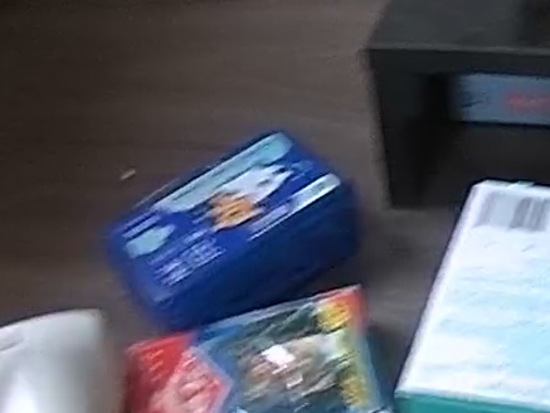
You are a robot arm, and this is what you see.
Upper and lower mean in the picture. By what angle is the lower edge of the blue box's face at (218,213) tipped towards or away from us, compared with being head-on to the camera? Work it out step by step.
Normal (right, down, forward): [-0.19, -0.75, -0.63]
Result: Towards us by 50°.

